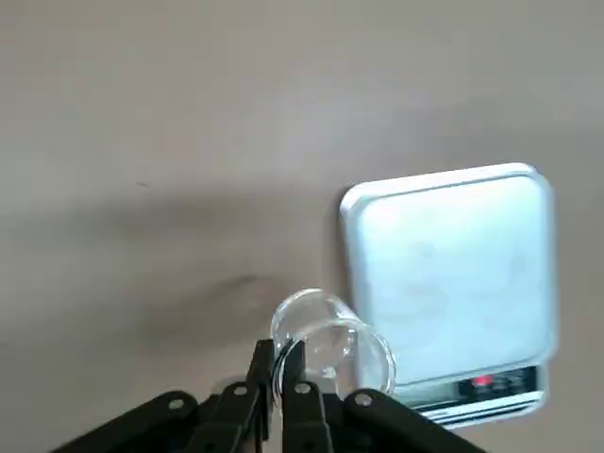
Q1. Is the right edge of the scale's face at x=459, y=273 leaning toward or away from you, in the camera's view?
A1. away from me

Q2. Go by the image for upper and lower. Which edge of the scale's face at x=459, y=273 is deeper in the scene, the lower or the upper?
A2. the lower edge

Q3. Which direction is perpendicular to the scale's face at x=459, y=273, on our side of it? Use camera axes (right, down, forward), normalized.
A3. [0.07, 0.17, -0.98]

